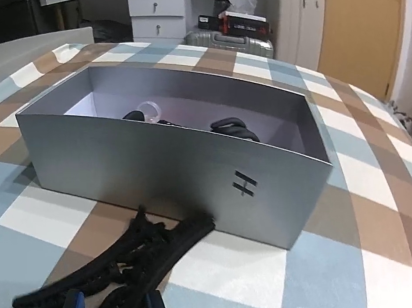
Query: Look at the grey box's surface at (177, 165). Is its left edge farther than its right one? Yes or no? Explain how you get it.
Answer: Normal (right, down, forward): [-0.19, 0.52, -0.83]
Result: yes
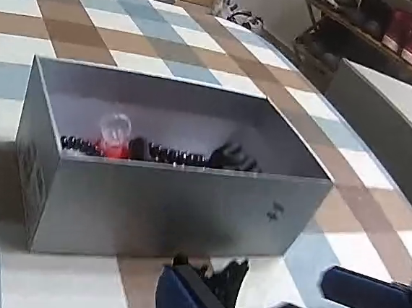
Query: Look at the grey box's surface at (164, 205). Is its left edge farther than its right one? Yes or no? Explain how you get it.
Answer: Normal (right, down, forward): [0.38, 0.61, -0.69]
Result: no
